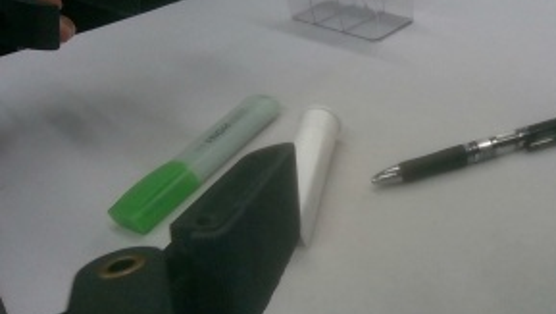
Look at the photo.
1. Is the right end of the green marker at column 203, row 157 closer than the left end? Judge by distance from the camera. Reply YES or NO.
NO
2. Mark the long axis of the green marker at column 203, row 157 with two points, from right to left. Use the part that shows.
column 272, row 96 and column 123, row 227
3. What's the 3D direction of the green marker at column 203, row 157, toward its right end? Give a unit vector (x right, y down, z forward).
[0.57, -0.62, 0.53]
